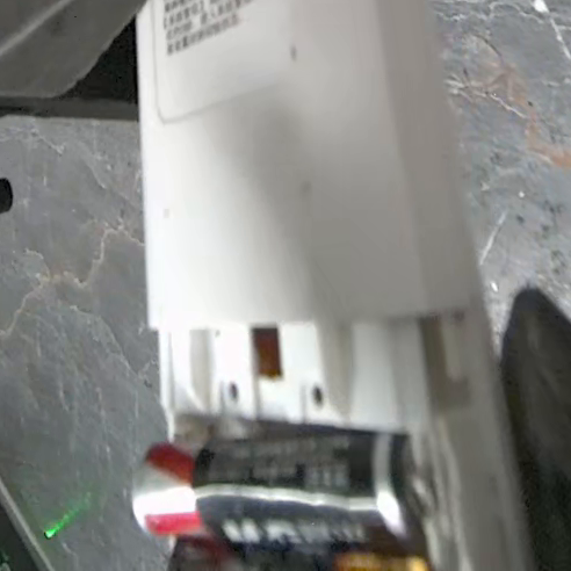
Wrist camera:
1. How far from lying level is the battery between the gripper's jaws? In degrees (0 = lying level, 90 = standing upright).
9°
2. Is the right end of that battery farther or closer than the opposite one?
closer
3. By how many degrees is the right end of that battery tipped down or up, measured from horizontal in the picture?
2° up
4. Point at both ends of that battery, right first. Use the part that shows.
(419,485) and (132,495)
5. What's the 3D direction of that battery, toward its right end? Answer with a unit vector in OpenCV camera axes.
x=0.77, y=-0.15, z=-0.62
